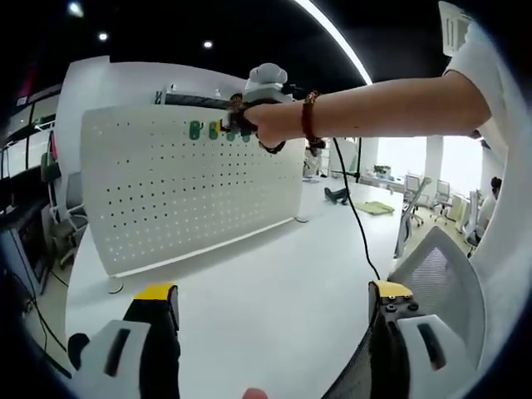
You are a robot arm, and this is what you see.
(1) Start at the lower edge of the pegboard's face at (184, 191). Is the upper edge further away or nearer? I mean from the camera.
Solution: Nearer
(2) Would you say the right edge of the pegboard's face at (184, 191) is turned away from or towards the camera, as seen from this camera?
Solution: Away
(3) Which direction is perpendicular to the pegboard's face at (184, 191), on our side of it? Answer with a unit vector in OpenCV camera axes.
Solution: x=0.70, y=0.23, z=-0.68
